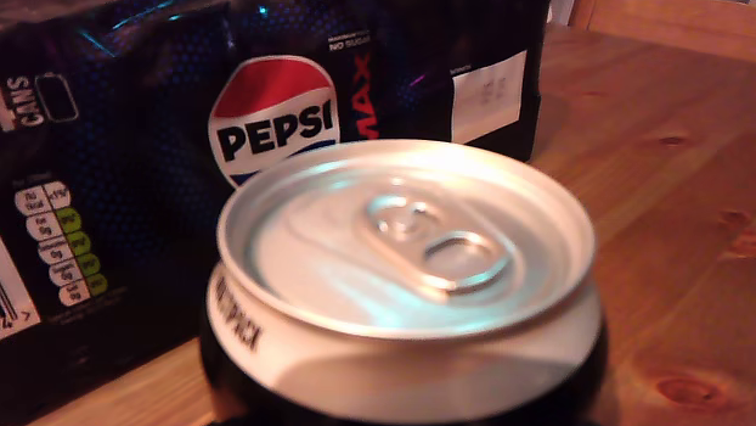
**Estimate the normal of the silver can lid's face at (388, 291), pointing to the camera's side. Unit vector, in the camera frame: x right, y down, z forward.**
[0.04, -0.85, -0.53]

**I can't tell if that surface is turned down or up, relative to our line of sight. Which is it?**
up

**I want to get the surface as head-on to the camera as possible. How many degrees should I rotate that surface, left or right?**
turn it 5° left

